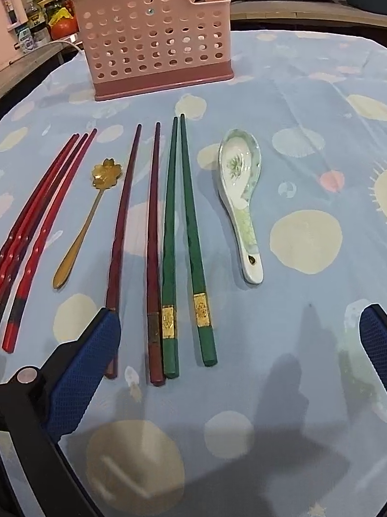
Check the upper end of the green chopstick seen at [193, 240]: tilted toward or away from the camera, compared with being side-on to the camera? Away
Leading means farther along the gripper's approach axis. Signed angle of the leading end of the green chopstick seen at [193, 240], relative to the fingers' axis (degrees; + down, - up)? -34
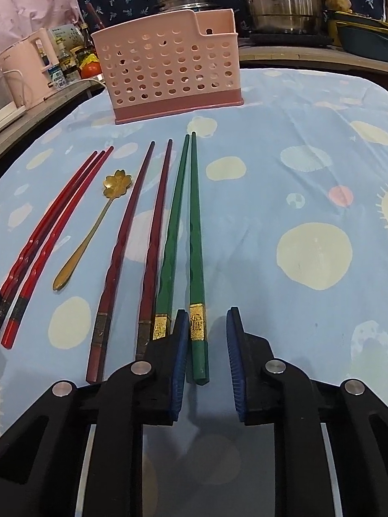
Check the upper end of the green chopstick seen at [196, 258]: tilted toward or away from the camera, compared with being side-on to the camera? Away
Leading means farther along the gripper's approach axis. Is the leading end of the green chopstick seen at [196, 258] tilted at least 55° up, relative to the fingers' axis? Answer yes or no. No
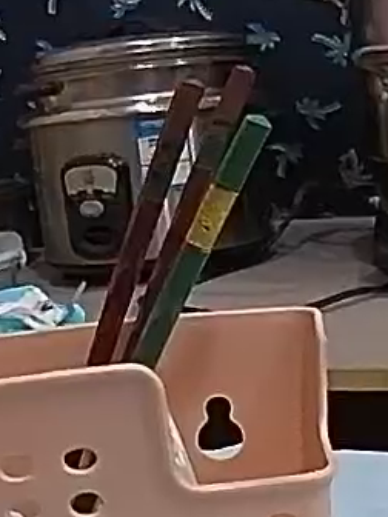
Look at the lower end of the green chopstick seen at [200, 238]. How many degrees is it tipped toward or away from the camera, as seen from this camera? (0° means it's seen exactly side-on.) Away by 13°
